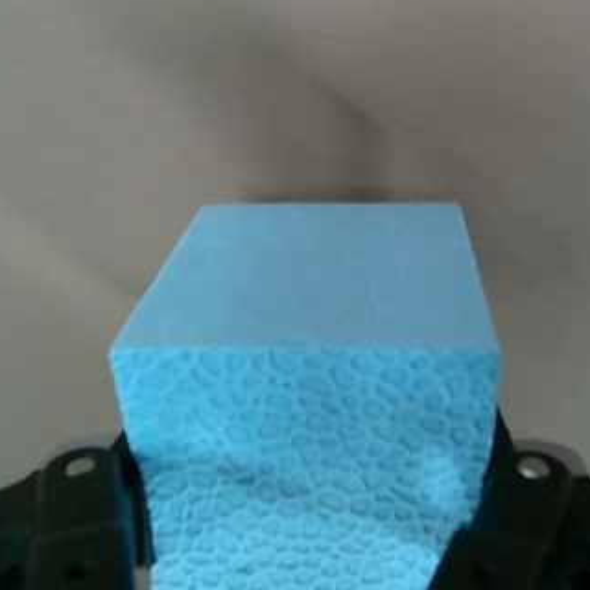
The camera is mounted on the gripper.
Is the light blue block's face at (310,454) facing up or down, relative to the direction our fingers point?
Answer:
Down.
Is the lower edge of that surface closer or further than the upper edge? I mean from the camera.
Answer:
Further.
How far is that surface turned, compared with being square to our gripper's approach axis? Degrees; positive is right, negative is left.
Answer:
-1
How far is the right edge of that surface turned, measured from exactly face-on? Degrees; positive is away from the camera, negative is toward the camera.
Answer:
-6
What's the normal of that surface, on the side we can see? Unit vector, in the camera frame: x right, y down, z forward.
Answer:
x=-0.11, y=0.51, z=-0.85
